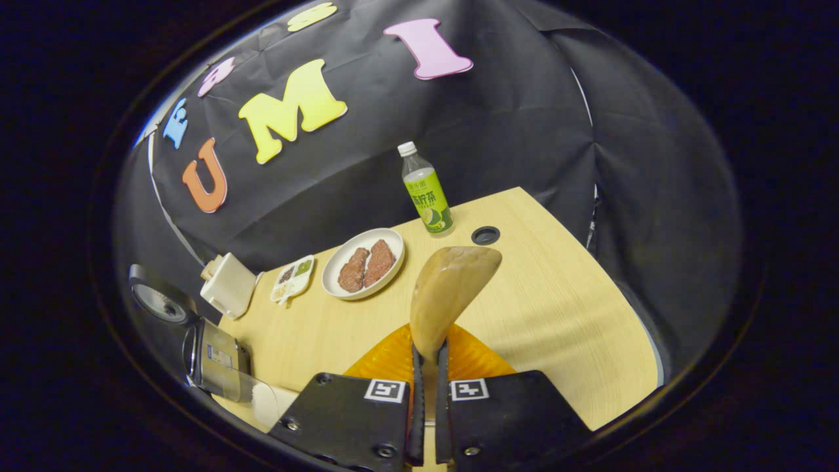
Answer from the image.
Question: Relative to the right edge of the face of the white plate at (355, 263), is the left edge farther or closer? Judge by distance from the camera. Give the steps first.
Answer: Normal (right, down, forward): (-0.41, -0.70, -0.58)
Result: Farther

